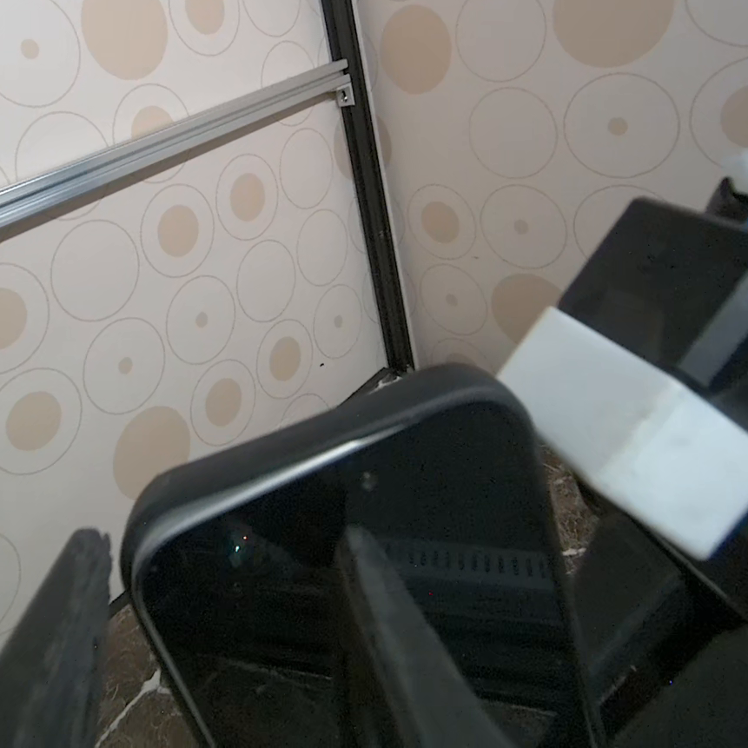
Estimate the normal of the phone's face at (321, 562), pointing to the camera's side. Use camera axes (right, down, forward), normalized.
x=0.38, y=0.42, z=-0.82
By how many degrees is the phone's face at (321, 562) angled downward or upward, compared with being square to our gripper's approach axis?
upward by 14°
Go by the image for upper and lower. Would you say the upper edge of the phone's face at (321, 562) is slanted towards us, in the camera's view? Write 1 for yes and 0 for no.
1
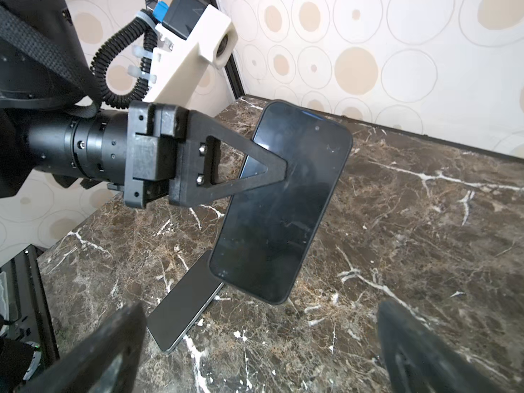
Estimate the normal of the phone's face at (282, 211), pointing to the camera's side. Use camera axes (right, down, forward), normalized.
x=-0.15, y=0.19, z=-0.97
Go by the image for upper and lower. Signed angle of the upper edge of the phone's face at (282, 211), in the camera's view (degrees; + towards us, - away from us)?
14
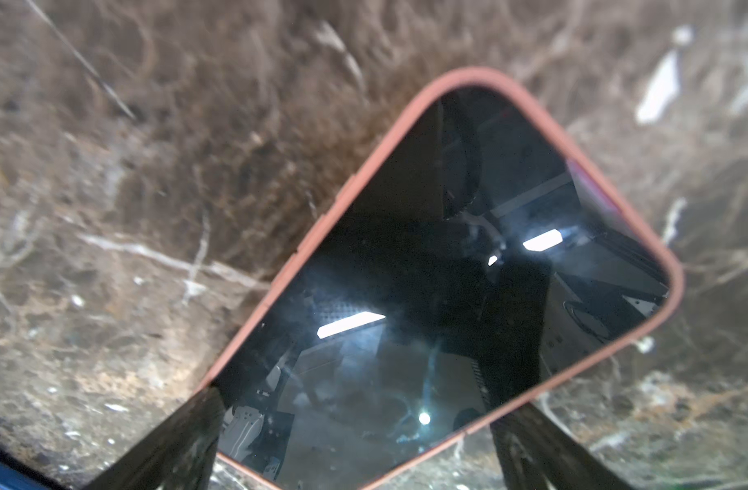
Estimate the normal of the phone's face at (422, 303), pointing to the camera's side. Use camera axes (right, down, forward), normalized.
x=-0.04, y=0.43, z=-0.90
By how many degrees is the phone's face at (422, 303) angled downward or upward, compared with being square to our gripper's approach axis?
upward by 2°
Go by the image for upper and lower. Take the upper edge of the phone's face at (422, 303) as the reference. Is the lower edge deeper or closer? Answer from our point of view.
deeper
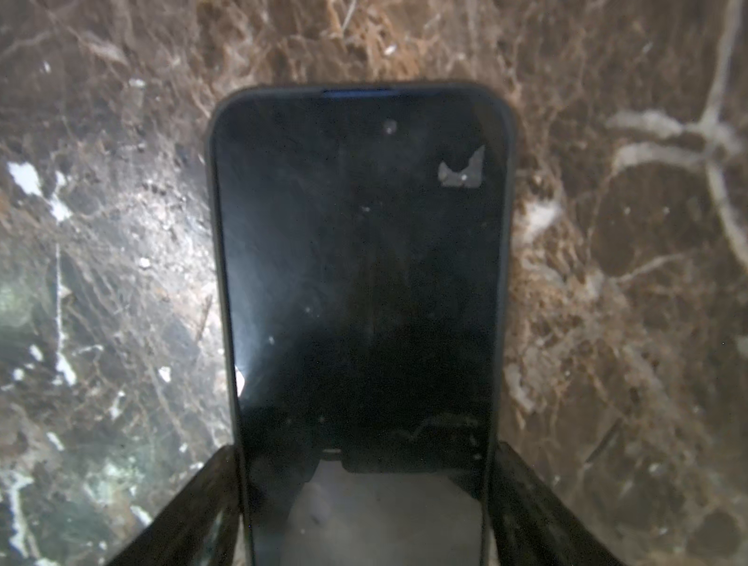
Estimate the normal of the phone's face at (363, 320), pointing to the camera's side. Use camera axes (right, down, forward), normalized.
x=0.01, y=0.16, z=-0.99
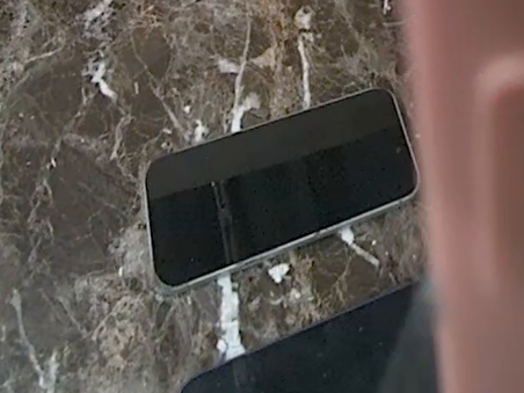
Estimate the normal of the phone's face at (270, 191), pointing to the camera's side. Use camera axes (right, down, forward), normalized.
x=-0.03, y=-0.38, z=-0.93
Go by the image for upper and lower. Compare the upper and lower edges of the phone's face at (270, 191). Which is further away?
the upper edge
